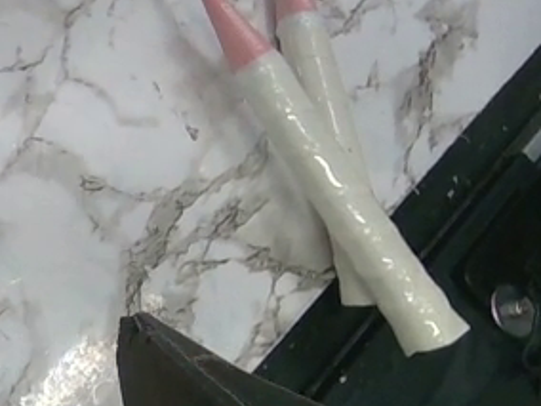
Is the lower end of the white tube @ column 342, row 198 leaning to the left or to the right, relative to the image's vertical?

right

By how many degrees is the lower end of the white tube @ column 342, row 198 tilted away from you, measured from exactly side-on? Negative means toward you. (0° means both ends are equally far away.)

-1

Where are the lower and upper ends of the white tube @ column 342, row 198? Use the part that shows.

column 442, row 347 and column 250, row 62

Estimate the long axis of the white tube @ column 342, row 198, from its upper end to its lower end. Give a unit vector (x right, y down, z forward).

[0.52, 0.85, -0.05]

